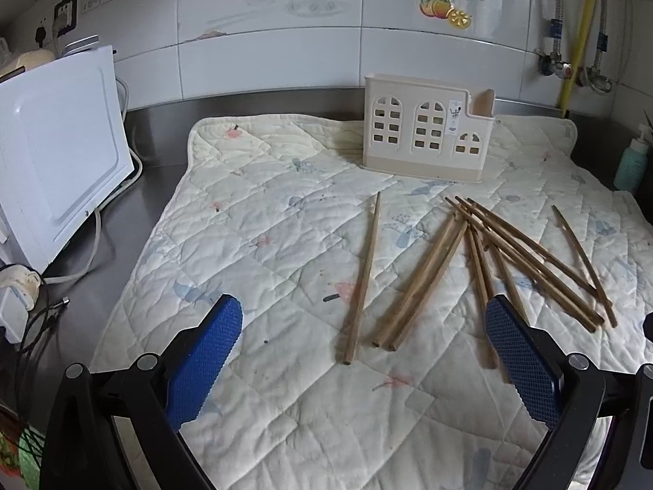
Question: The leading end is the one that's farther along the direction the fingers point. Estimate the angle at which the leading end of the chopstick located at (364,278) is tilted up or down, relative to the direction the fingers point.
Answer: 18 degrees up

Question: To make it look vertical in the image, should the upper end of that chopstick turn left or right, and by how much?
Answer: turn it 11 degrees left

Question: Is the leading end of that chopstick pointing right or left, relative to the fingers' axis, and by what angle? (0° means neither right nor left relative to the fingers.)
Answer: 9 degrees right

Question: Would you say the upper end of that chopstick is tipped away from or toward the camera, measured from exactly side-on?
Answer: away from the camera

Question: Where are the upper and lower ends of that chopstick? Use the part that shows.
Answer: (381,192) and (346,364)

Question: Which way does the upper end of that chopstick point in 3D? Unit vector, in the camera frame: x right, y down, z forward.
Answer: [0.24, -0.63, 0.74]

